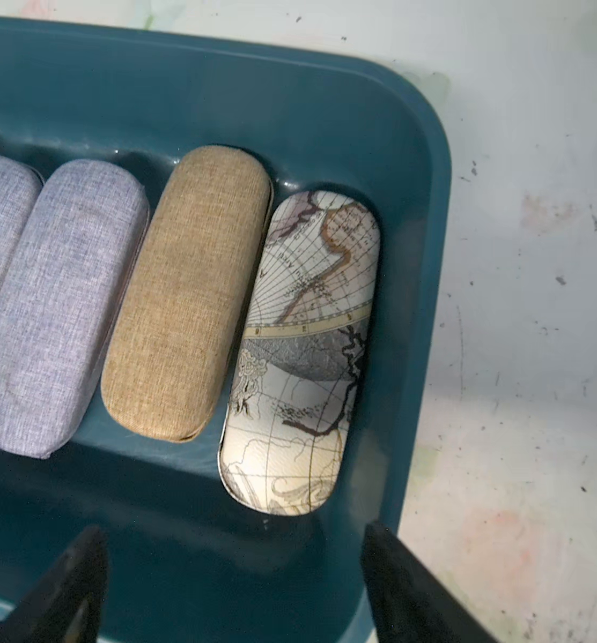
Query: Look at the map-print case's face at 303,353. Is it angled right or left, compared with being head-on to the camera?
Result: right
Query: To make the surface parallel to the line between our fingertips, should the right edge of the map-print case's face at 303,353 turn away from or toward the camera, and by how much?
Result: 0 degrees
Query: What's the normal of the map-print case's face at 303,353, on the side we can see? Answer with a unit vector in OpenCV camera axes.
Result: [0.20, -0.13, -0.97]
